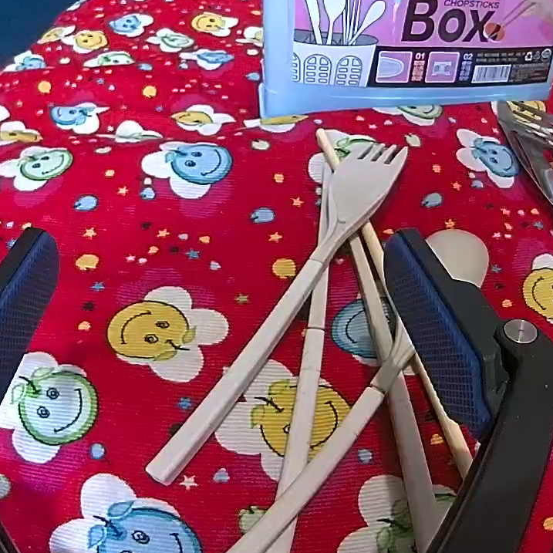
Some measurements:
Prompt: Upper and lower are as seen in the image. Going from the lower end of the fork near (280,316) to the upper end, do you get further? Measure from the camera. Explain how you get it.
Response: Ends: upper (387,137); lower (156,481)
Axis, lower to upper (right, down, forward): [0.48, -0.71, 0.52]
Result: yes

